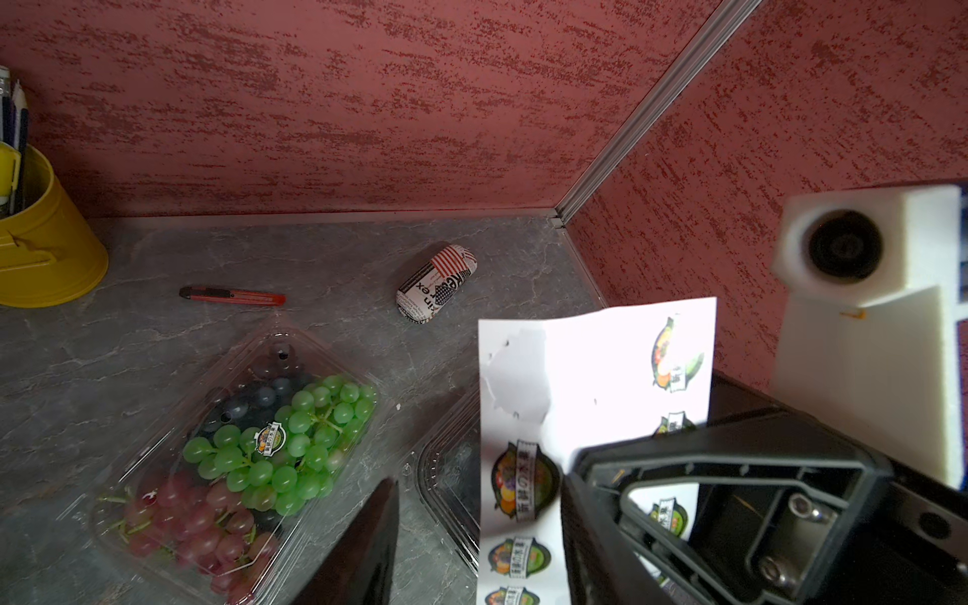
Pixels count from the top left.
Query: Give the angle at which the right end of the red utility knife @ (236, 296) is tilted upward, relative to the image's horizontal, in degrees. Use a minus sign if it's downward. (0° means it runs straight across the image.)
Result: -5
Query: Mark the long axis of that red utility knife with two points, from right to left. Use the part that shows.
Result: (285, 301) and (179, 292)
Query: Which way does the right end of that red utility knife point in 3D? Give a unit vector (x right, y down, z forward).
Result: (0.84, 0.09, 0.53)
